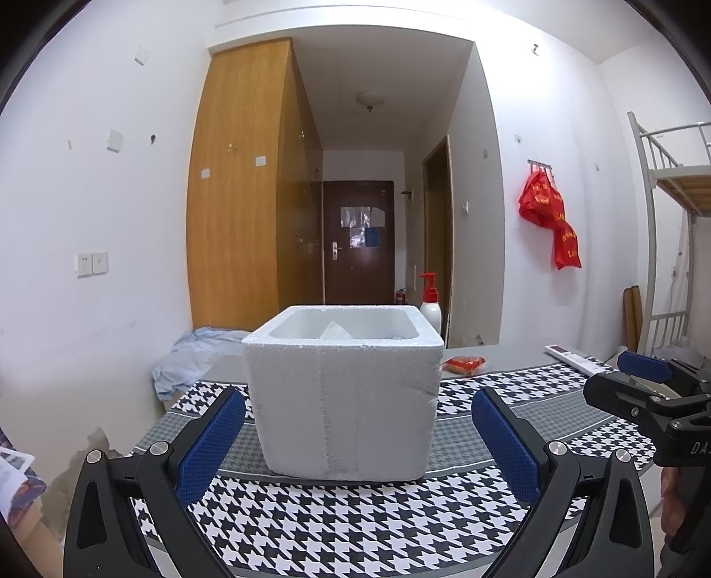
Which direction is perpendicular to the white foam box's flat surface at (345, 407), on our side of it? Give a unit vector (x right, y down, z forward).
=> [-0.04, 0.13, -0.99]
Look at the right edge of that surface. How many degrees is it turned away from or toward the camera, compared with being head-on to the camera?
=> 5° toward the camera
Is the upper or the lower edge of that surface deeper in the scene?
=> The lower edge
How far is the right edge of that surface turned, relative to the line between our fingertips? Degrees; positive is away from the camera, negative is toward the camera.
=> -3
